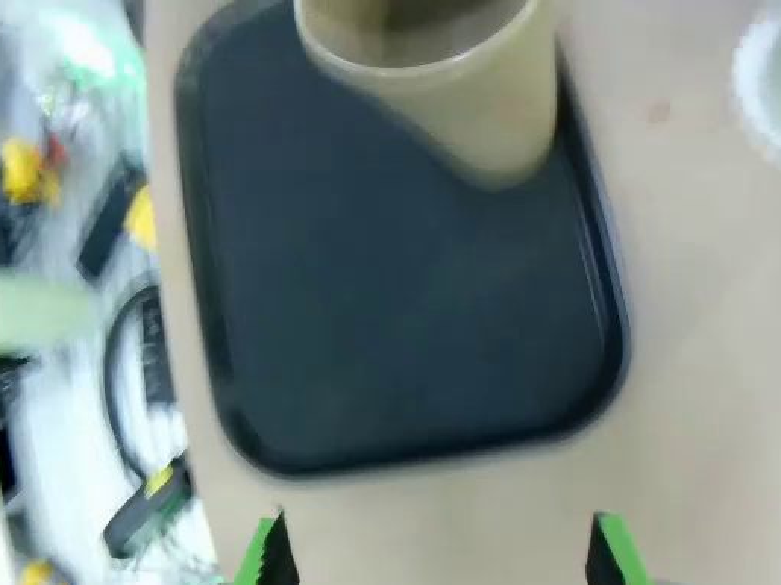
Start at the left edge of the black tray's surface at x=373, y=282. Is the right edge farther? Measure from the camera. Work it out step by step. Normal (right, down, forward): [-0.36, -0.05, -0.93]
Result: No.
